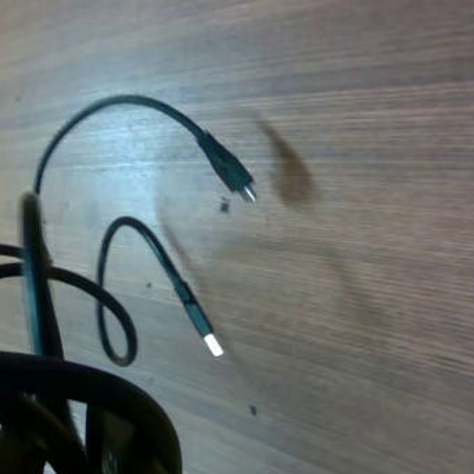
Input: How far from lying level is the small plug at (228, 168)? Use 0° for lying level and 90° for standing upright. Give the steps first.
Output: Ends: upper (202, 135); lower (255, 201)
Axis, lower to upper (right, down, forward): (-0.57, -0.79, 0.21)
Up: (-0.36, 0.01, -0.93)
Result: 0 degrees
